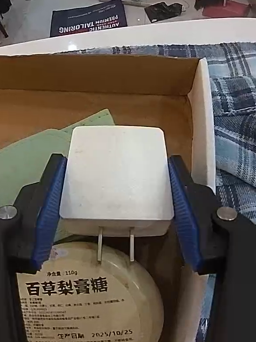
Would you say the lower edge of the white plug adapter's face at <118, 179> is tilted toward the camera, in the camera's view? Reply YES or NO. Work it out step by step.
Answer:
Normal (right, down, forward): (0.05, -0.34, -0.94)
Result: YES
